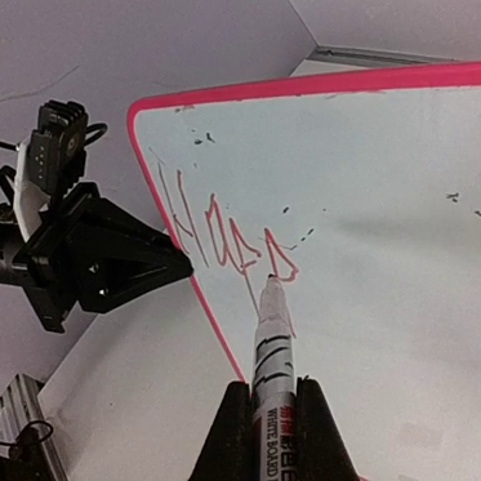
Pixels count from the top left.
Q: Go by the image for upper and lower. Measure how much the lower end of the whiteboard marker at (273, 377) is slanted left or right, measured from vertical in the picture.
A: 0°
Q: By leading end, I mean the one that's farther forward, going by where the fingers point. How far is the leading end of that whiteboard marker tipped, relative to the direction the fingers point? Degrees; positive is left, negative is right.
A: 0
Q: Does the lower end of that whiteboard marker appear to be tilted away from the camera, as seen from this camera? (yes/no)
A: no
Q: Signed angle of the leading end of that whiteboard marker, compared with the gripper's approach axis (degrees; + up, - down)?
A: -16
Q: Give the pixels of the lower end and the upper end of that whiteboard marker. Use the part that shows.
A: (273, 480) and (274, 275)
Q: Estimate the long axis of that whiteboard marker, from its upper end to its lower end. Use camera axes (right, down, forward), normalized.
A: [-0.08, 0.33, -0.94]
